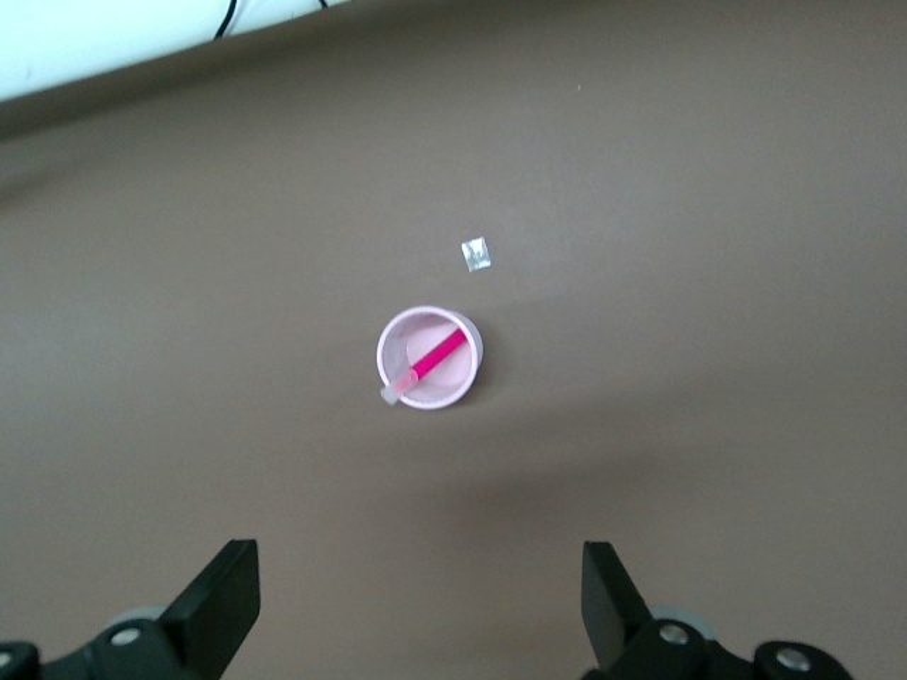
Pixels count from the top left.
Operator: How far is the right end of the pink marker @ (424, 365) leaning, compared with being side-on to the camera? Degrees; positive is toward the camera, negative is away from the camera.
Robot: -34
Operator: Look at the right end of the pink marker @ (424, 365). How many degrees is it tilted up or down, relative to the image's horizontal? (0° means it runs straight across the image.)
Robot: 40° up
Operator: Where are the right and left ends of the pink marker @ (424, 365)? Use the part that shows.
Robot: (464, 332) and (384, 399)
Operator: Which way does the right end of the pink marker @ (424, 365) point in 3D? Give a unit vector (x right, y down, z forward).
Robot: x=0.61, y=-0.50, z=0.62
